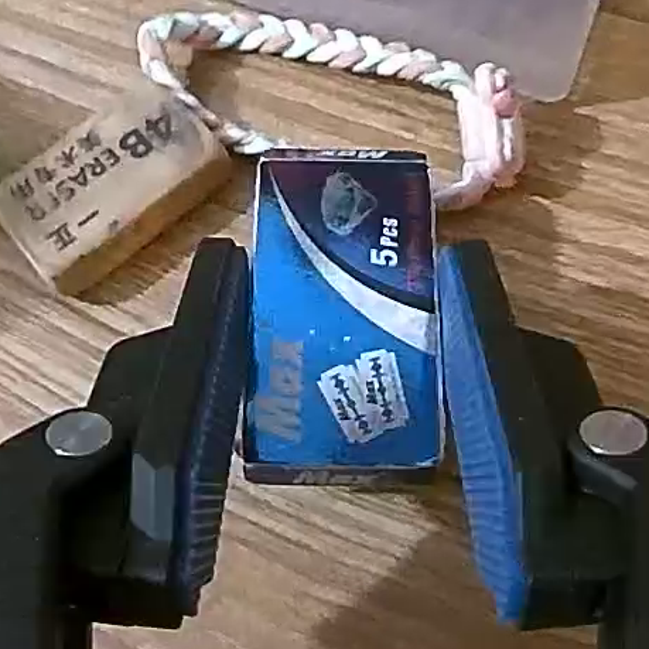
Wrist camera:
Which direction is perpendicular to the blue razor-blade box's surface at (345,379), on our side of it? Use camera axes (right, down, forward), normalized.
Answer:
(-0.07, -0.22, -0.97)
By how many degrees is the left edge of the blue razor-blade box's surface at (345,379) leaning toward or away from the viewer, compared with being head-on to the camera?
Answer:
3° away from the viewer
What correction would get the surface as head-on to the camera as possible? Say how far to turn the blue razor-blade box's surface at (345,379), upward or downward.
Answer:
turn it 9° downward
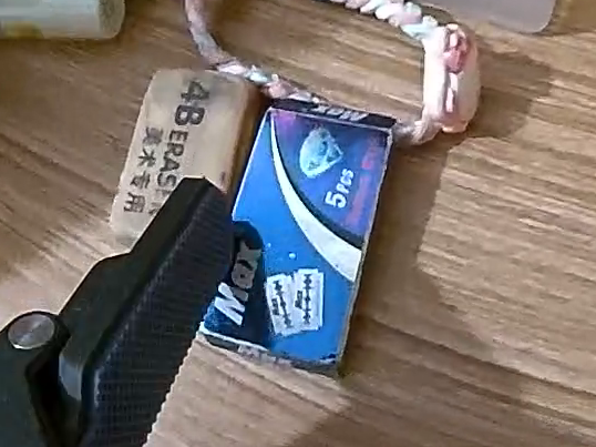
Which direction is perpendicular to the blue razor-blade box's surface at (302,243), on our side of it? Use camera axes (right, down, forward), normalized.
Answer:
(-0.17, -0.30, -0.94)
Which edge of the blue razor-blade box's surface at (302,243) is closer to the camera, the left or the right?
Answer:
the right edge
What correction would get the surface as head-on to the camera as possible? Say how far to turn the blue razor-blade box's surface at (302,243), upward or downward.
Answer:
turn it 16° downward
